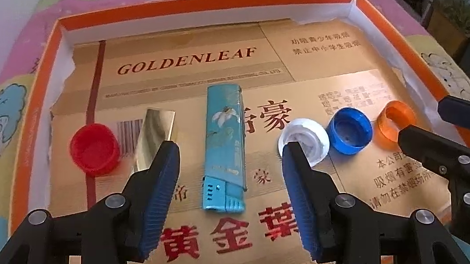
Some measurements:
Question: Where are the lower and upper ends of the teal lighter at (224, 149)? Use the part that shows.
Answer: (223, 214) and (225, 83)

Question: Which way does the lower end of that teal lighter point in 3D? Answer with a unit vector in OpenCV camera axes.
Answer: [0.01, 0.88, -0.48]

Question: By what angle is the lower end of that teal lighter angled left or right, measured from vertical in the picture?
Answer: Left by 1 degree

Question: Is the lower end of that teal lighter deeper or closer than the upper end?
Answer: Closer

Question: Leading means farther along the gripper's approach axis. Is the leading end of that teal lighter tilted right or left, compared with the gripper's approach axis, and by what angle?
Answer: 0 degrees

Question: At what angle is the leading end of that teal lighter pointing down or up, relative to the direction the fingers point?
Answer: Up by 34 degrees

